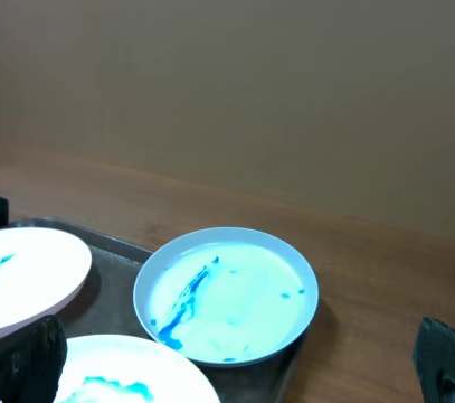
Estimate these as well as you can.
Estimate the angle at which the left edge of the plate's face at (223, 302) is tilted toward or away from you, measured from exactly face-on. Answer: away from me by 1°
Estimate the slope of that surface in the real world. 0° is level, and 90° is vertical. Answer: 10°
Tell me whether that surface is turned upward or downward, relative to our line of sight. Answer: upward
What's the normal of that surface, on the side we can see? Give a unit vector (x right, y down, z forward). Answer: [0.00, -0.83, -0.55]
